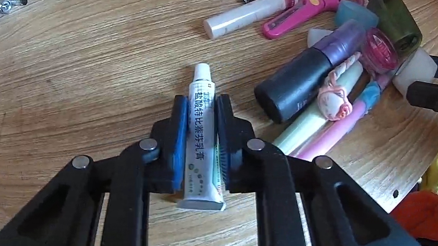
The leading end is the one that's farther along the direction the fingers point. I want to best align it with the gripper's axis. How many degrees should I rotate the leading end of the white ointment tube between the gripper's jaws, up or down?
turn it down by 36 deg
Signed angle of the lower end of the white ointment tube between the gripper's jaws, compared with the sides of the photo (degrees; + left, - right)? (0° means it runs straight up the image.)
0
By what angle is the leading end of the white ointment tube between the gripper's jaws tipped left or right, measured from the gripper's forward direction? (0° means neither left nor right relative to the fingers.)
0 deg
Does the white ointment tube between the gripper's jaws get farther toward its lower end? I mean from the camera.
no
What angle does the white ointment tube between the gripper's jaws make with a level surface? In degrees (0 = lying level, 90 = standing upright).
3 deg
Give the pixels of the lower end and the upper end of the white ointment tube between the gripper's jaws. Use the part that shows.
(201,211) and (202,63)
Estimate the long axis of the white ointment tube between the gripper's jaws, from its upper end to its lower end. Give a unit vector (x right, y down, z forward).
x=0.03, y=0.94, z=-0.33
